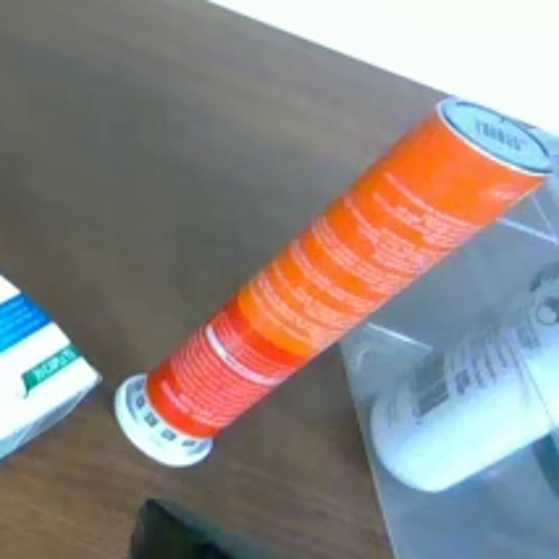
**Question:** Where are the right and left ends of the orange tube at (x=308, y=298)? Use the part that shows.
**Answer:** (x=521, y=120) and (x=134, y=444)

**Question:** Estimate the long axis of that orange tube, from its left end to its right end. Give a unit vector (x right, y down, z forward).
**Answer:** [0.59, -0.63, -0.51]

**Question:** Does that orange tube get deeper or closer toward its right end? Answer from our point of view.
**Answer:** Closer.

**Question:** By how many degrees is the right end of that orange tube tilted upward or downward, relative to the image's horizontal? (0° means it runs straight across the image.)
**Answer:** Up by 40°.

